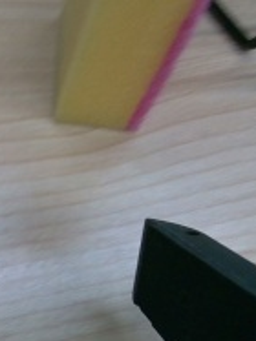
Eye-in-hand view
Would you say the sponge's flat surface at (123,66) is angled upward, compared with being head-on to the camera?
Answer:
No.
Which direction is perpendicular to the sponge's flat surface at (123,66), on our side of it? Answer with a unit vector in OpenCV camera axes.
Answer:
(0.07, 0.78, -0.62)
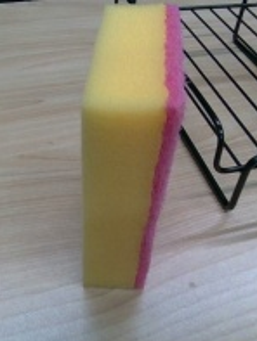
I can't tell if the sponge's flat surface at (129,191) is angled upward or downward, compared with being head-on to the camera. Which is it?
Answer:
Downward.
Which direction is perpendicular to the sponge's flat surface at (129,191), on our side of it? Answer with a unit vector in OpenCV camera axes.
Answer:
(-0.03, 0.71, -0.70)
